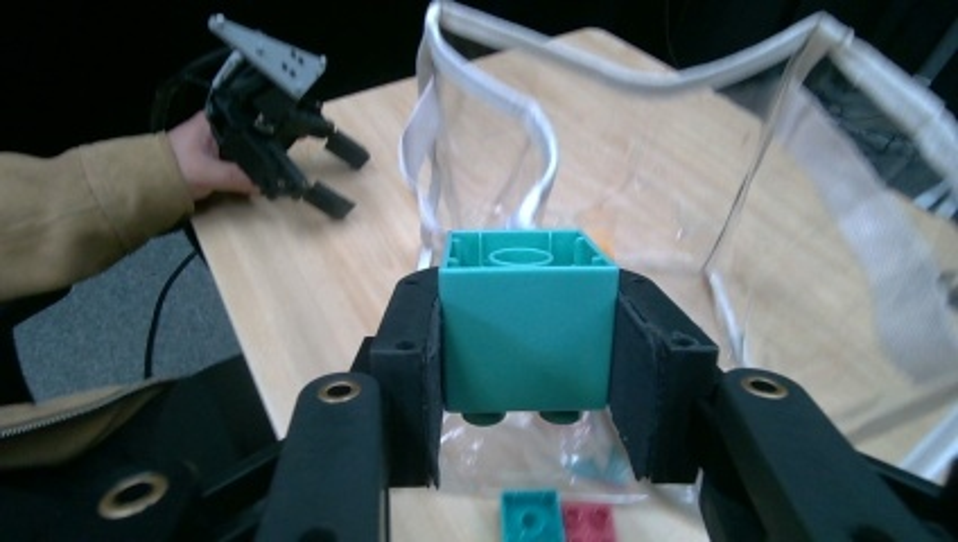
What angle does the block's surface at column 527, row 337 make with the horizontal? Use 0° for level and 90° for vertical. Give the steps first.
Normal (right, down, forward): x=0.00, y=0.24, z=-0.97
Up: x=0.03, y=-0.65, z=-0.76
Result: 54°

